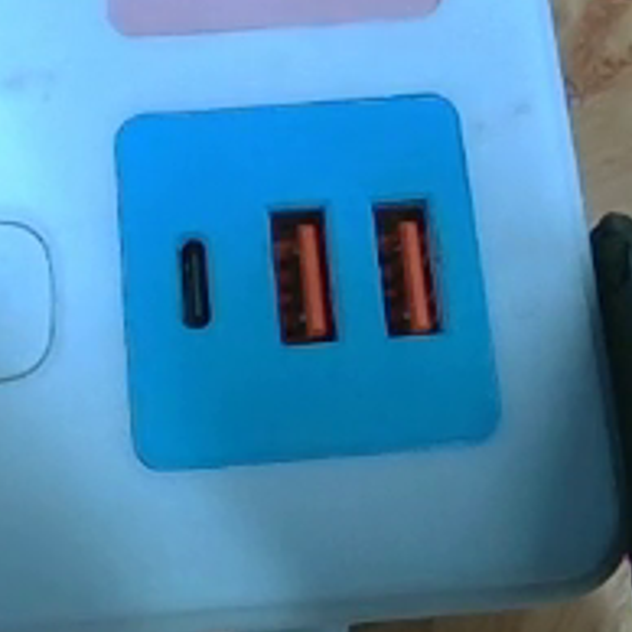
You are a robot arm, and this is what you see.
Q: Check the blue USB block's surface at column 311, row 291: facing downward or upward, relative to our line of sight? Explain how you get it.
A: Normal (right, down, forward): [0.10, -0.16, -0.98]
Result: Up
